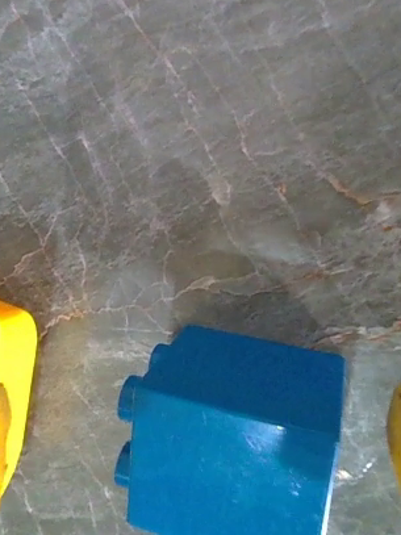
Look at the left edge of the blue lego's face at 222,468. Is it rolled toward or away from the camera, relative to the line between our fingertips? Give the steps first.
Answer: Normal (right, down, forward): [-0.30, 0.29, -0.91]
Line between the fingertips: [1.00, 0.00, 0.00]
Result: away from the camera
